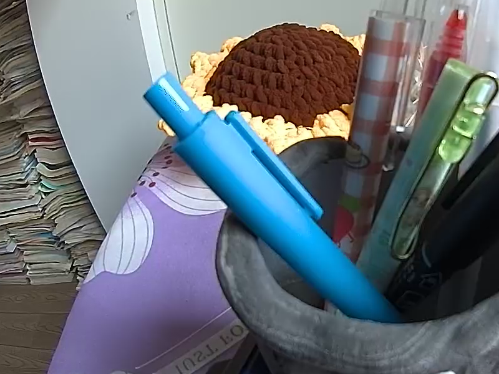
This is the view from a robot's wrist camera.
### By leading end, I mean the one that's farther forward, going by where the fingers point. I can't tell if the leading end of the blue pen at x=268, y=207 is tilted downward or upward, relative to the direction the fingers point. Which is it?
Down.

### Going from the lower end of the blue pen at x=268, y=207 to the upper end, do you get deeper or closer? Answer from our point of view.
Closer.

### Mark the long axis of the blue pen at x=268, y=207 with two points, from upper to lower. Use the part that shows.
x=157, y=79 and x=389, y=328

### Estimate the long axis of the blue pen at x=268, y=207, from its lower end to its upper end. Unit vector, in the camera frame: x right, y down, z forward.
(-0.64, -0.69, -0.34)

